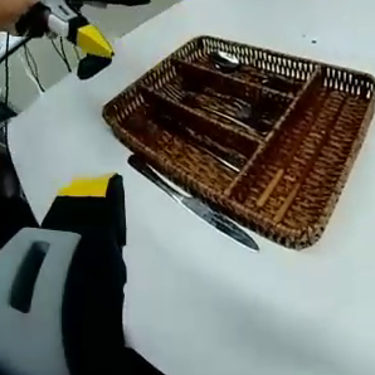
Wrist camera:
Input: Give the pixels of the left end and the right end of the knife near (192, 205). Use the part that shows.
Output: (129, 157) and (261, 245)
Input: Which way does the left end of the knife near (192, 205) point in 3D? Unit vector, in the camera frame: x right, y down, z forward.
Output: [-0.70, -0.46, 0.54]
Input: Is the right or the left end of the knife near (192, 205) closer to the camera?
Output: The right end.
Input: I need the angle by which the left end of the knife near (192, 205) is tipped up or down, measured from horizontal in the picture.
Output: 34° up.
